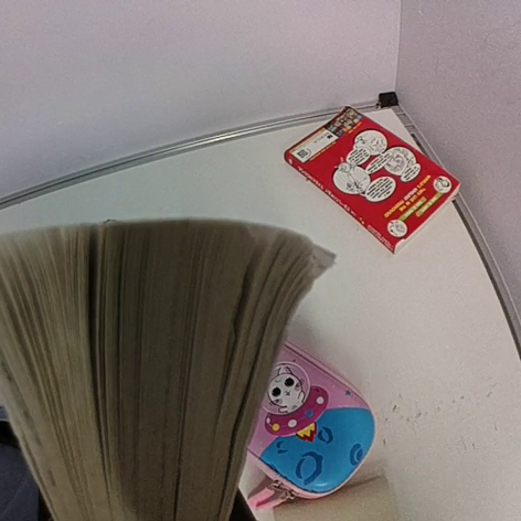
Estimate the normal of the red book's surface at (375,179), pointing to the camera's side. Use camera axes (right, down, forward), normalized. [-0.16, -0.47, -0.87]
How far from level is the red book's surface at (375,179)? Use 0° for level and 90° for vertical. 5 deg
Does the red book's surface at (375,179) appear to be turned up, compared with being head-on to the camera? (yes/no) yes
